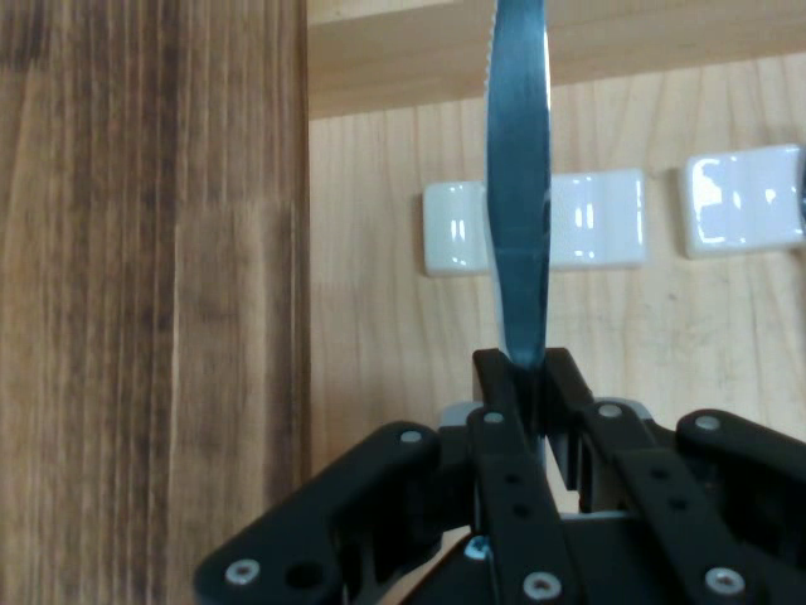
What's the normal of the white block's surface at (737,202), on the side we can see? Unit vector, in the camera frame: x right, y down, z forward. [-0.25, -0.07, -0.97]
